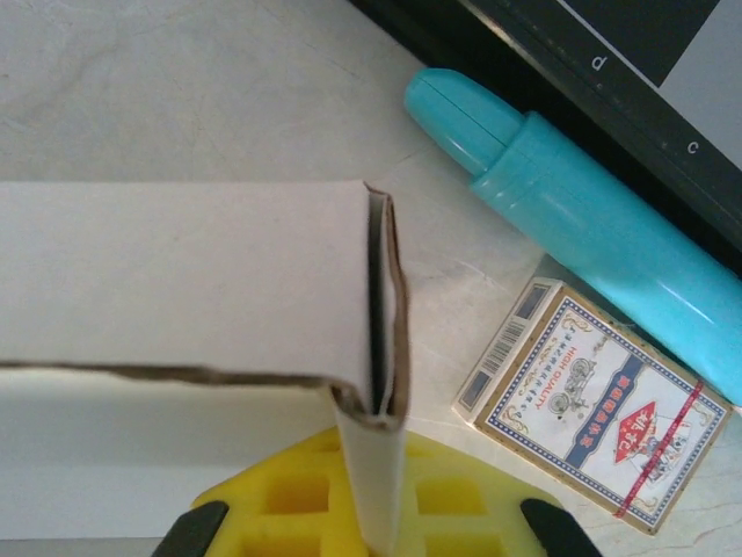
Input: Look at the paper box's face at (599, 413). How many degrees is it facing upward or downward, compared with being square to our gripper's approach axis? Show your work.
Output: Normal (right, down, forward): x=0.16, y=0.06, z=-0.99
Fingers: x=-0.01, y=-0.44, z=0.90
Result: 22° up
